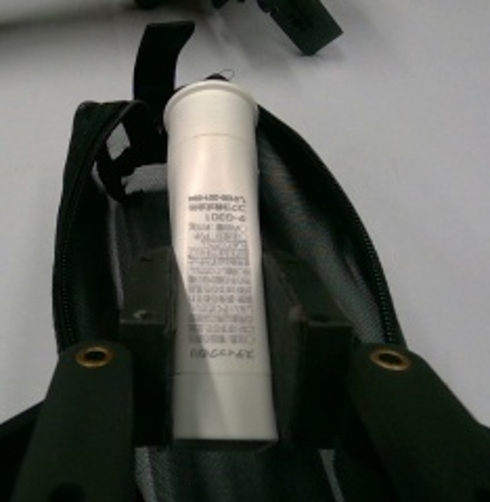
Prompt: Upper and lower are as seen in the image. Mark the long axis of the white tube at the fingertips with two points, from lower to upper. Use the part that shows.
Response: 229,441 and 205,80

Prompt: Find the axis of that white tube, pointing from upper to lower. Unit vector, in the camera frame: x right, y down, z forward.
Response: (0.09, 0.89, -0.45)

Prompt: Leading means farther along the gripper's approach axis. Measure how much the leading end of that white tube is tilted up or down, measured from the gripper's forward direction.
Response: Up by 45 degrees

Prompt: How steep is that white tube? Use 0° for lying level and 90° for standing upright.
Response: 8 degrees

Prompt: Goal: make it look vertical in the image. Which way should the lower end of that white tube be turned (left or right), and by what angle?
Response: Turn it left by 4 degrees

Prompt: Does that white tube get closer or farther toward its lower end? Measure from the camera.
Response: Closer

